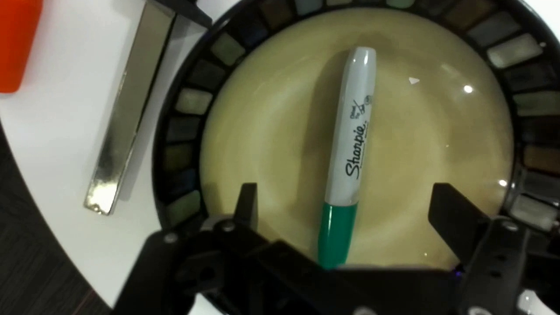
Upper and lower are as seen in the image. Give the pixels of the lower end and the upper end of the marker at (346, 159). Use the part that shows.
(329, 269) and (364, 47)
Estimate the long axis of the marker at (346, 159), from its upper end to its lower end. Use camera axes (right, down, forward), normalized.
(-0.10, 0.97, 0.22)
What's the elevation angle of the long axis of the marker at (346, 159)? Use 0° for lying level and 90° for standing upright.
3 deg.
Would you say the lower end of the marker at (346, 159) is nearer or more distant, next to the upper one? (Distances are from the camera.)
More distant.
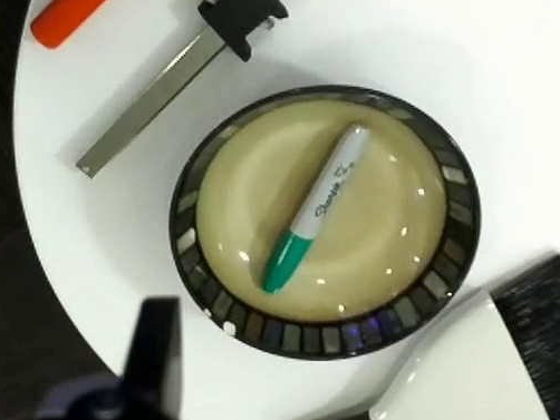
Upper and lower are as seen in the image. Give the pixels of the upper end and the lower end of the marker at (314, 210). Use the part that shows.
(362, 126) and (266, 293)
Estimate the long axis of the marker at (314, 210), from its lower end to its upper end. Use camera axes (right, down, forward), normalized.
(0.47, -0.85, -0.23)
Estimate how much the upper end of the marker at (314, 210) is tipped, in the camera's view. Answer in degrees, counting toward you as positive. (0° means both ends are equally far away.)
12
